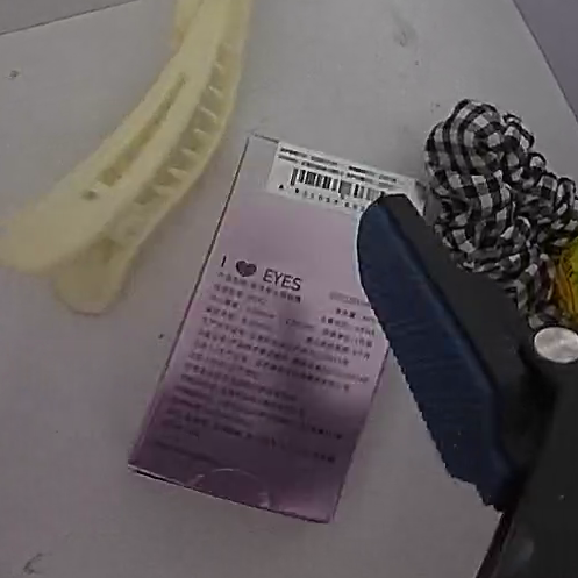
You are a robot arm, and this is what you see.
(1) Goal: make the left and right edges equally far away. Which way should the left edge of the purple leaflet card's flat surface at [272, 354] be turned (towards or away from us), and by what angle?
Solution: turn it 7 degrees away from us
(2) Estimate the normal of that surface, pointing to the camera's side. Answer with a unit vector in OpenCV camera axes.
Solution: (0.15, -0.15, -0.98)
